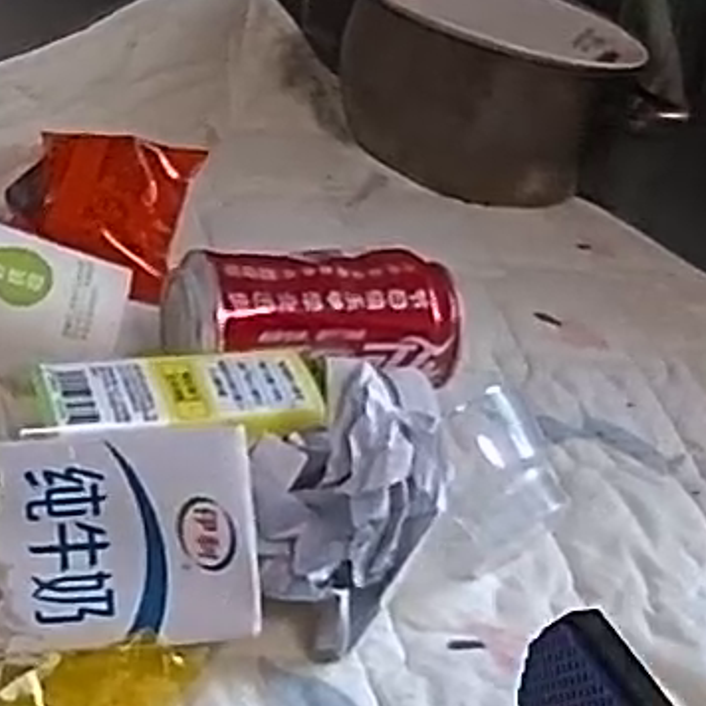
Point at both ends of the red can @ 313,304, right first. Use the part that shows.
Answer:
463,311 and 163,298
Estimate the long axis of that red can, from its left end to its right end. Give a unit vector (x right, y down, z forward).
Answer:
x=0.92, y=0.03, z=0.39
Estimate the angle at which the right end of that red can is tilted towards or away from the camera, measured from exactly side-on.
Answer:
away by 21°
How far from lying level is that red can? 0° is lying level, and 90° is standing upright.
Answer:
3°
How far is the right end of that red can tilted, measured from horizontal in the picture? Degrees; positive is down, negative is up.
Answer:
2
